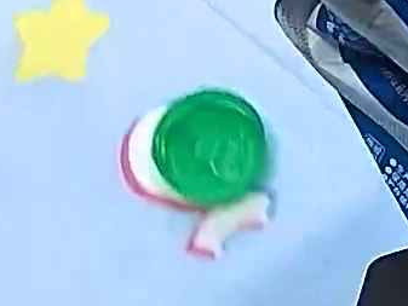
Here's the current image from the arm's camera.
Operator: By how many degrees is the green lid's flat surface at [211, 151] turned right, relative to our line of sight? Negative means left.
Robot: -10
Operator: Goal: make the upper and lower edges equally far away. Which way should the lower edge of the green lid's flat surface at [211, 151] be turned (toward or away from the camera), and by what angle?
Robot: Turn it away from the camera by 16 degrees
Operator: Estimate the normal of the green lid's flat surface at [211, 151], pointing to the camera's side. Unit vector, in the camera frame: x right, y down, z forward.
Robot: (-0.18, -0.27, -0.95)
